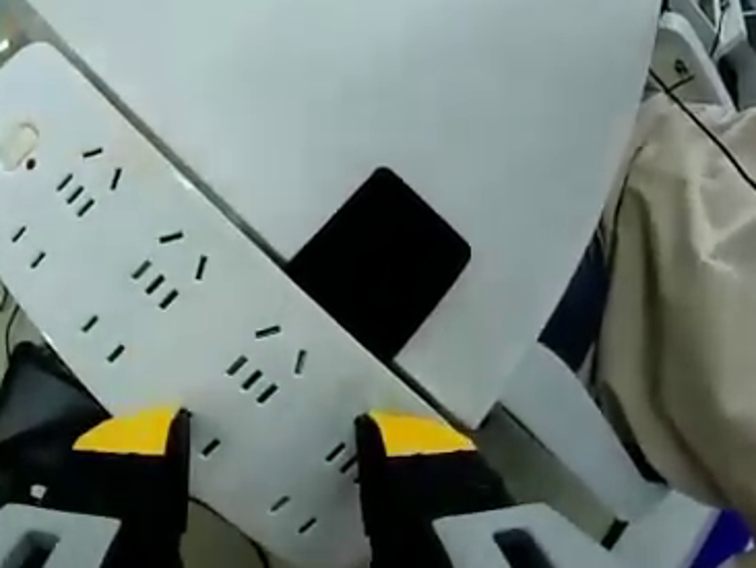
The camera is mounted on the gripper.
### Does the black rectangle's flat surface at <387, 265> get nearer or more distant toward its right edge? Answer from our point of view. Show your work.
Normal (right, down, forward): x=0.30, y=-0.11, z=-0.95
Result: more distant

